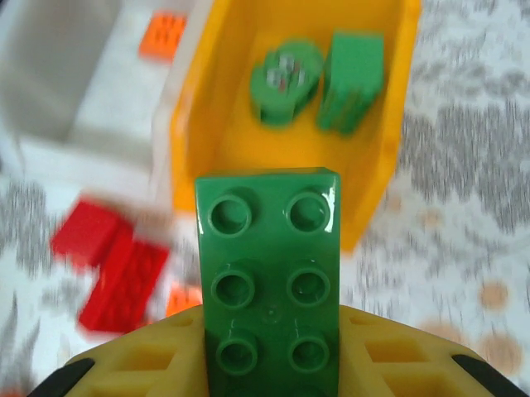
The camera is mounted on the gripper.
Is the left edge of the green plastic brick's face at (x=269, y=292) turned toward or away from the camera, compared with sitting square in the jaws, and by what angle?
1° away

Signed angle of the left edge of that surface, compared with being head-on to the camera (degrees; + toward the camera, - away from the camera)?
0

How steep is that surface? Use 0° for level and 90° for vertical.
18°

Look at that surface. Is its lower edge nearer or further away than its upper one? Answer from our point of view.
further away

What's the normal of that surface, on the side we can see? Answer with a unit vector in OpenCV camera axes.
(-0.02, 0.10, -1.00)

